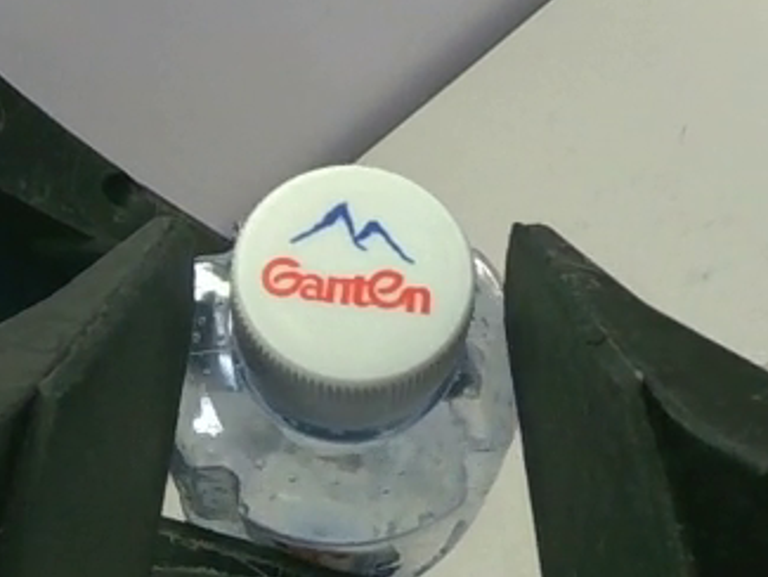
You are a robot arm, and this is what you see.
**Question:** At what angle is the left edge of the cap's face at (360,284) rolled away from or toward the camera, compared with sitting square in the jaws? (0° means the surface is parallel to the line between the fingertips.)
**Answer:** toward the camera by 5°

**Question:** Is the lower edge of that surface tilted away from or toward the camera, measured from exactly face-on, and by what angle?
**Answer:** toward the camera by 27°

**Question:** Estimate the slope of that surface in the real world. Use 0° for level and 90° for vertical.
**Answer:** 21°

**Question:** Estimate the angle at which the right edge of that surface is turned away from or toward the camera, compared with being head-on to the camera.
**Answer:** away from the camera by 5°

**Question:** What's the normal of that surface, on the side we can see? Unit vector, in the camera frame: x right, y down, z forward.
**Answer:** [0.10, -0.44, -0.89]

